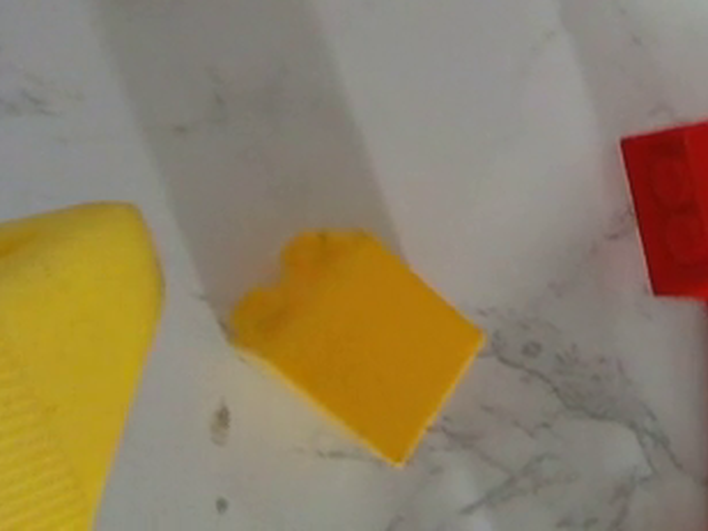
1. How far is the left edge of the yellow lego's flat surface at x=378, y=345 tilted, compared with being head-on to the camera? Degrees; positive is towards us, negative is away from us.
18
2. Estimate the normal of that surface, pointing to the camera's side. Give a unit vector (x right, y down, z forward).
(0.29, 0.04, -0.96)
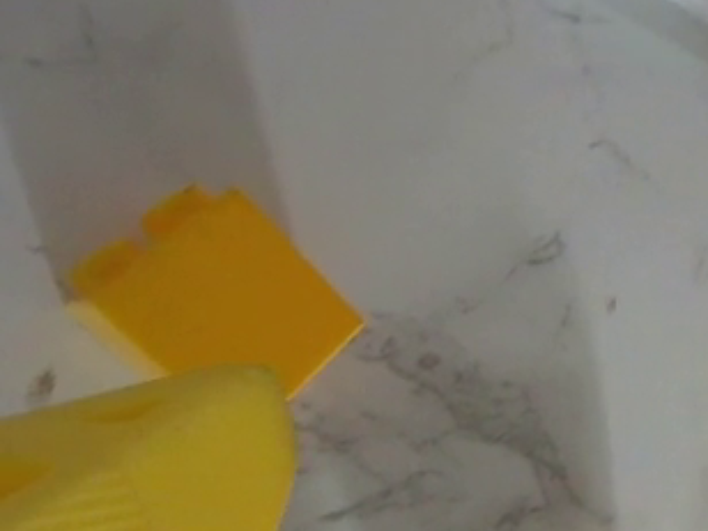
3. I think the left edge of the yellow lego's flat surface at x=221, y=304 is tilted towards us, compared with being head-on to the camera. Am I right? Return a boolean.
true
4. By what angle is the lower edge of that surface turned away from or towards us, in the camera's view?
0°
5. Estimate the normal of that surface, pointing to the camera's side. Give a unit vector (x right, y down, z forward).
(0.31, -0.03, -0.95)
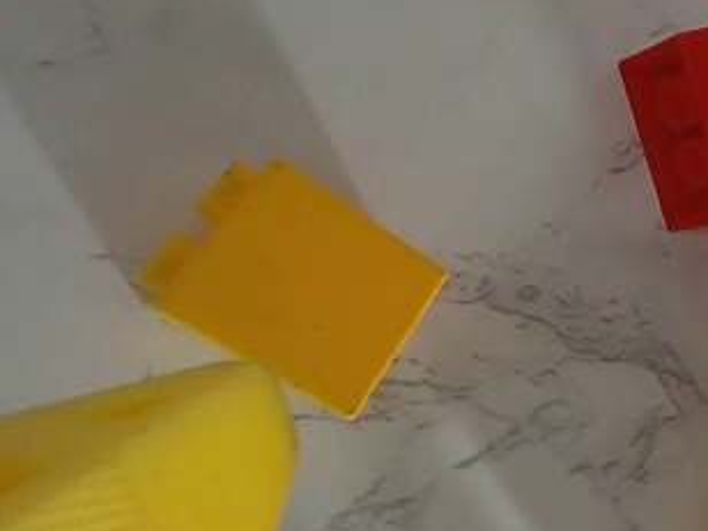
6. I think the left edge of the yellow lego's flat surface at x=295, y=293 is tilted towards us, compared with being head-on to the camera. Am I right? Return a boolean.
true
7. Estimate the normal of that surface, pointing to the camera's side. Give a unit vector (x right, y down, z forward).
(0.19, -0.01, -0.98)
